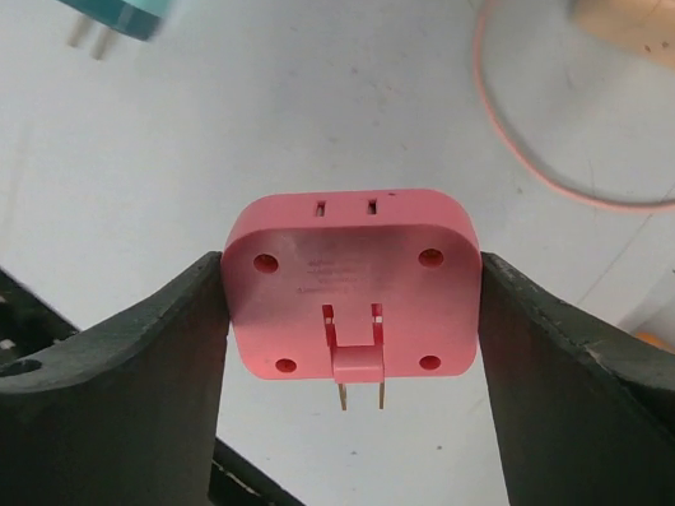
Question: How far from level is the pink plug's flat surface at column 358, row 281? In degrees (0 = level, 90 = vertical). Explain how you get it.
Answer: Normal (right, down, forward): x=-0.05, y=0.58, z=-0.81
Up: x=-0.13, y=0.24, z=-0.96
Result: 22 degrees

